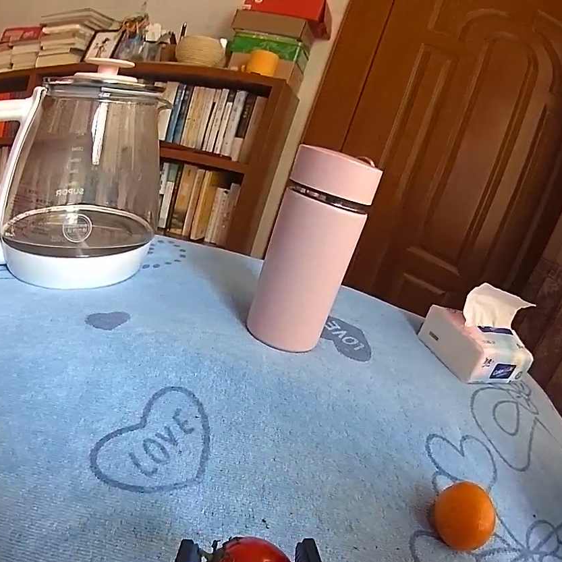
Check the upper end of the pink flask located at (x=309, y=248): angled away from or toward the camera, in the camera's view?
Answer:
toward
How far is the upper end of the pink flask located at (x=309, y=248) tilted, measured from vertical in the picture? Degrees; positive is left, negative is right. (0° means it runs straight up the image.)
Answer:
-20
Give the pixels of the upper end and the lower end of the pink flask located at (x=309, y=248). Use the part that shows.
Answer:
(x=344, y=152) and (x=273, y=346)
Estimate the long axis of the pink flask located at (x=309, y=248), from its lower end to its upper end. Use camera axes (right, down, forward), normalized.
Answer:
x=0.30, y=-0.89, z=-0.33
